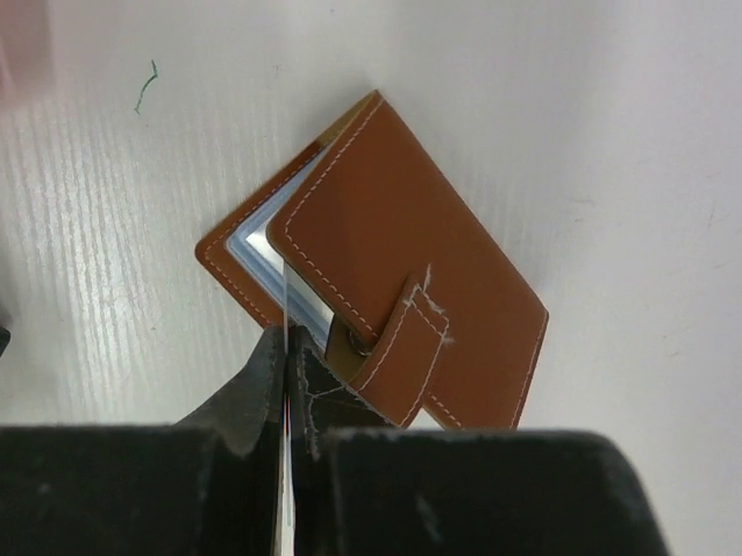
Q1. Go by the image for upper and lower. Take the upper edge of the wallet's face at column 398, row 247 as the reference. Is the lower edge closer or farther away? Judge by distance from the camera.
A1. closer

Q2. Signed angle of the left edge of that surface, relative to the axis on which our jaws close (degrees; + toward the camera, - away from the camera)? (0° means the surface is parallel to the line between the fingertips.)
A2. 32

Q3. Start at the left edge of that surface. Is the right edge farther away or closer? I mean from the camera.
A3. farther away

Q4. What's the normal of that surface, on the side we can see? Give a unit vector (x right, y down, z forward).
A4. x=0.65, y=-0.16, z=-0.74

